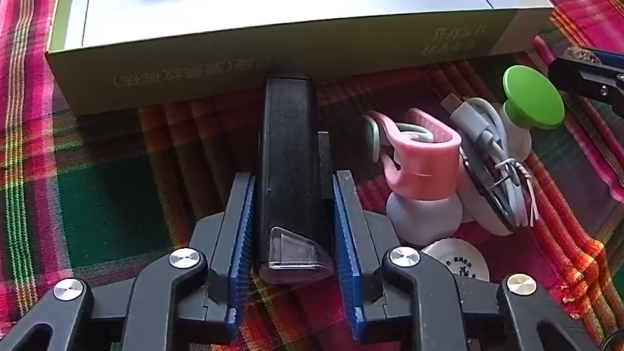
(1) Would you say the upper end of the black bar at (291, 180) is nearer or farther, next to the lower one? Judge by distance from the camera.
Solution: farther
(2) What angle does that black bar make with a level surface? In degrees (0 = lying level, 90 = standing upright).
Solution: 1 degree
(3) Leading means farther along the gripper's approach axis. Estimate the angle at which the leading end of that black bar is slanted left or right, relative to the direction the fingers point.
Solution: left by 1 degree
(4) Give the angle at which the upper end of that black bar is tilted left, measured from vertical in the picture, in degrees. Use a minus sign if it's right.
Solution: 1
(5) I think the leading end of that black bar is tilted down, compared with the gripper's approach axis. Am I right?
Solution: no
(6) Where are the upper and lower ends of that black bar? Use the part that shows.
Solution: (288, 75) and (293, 284)
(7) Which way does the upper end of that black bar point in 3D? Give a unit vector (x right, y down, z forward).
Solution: x=-0.05, y=-0.89, z=0.44
